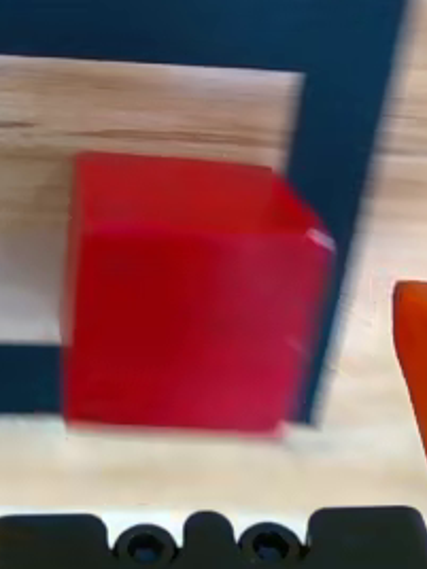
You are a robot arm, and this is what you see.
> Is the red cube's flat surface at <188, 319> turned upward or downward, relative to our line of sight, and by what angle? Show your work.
Normal (right, down, forward): x=0.17, y=0.44, z=-0.88
Result: 29 degrees down.
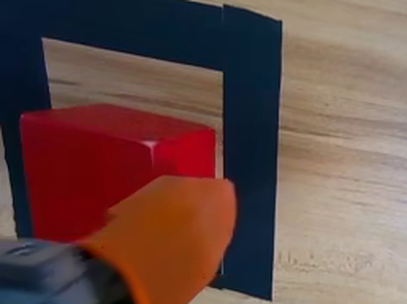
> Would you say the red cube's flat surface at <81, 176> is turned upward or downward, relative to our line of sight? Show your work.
Normal (right, down, forward): x=-0.47, y=0.18, z=-0.86
Result: Down.
